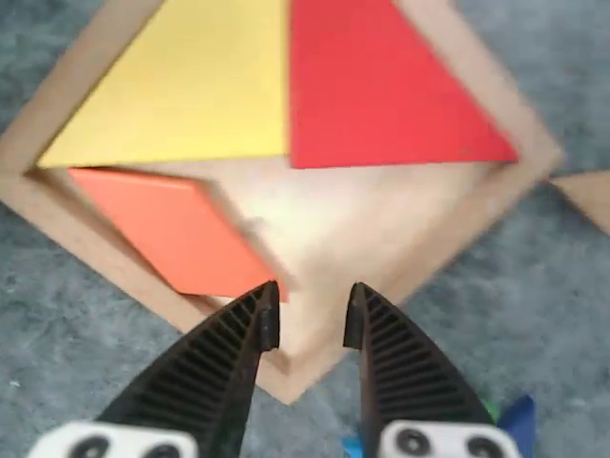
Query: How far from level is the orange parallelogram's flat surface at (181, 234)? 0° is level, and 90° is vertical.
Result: 5 degrees
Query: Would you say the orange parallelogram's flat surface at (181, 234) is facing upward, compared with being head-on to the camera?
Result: nope
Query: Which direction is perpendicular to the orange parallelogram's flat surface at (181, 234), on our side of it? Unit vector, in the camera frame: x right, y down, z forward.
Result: x=0.01, y=0.37, z=-0.93
